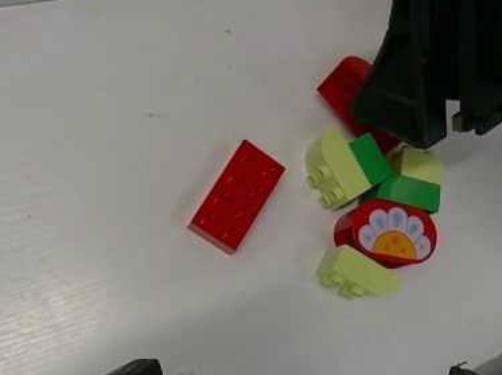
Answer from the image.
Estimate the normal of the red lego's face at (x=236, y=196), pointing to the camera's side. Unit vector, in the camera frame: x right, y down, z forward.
[0.26, -0.26, -0.93]
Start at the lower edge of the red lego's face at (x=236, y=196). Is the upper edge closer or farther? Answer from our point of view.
Farther.
